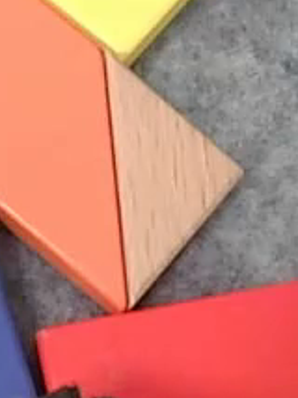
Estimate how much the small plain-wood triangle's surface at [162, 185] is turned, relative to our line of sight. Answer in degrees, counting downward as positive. -20
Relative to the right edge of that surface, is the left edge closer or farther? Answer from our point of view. Closer.
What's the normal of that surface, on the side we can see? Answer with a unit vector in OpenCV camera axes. [0.24, -0.31, -0.92]
